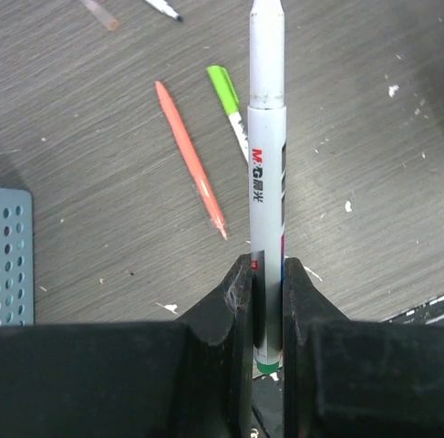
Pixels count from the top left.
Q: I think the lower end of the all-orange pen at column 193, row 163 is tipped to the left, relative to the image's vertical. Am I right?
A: No.
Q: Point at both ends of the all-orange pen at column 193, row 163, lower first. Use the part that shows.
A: column 227, row 239 and column 157, row 81
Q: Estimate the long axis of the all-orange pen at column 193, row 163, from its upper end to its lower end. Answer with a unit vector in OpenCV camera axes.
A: (0.40, 0.91, 0.10)
